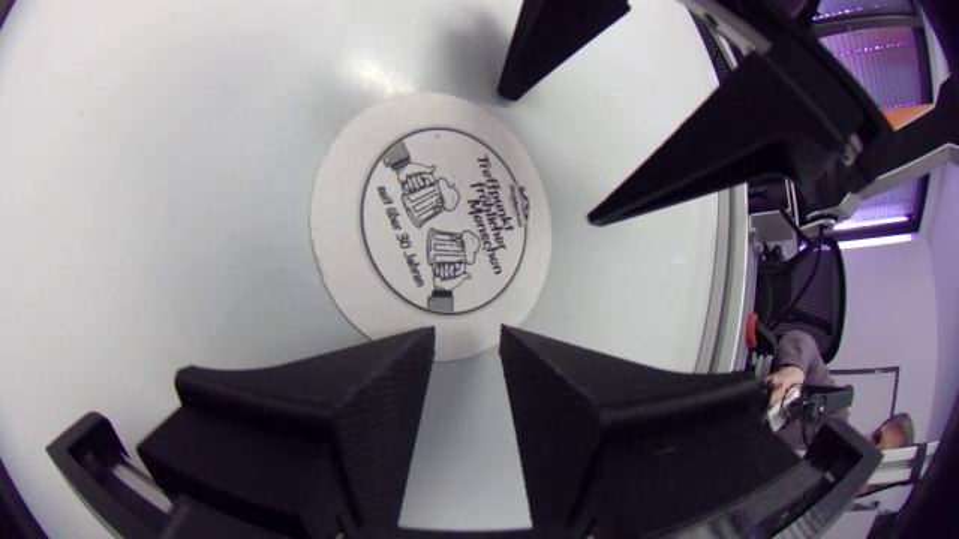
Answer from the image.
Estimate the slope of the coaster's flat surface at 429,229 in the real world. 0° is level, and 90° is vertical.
1°.
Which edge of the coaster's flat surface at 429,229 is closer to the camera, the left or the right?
The left edge.
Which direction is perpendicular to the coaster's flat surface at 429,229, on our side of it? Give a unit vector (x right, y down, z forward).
x=0.56, y=-0.03, z=-0.83
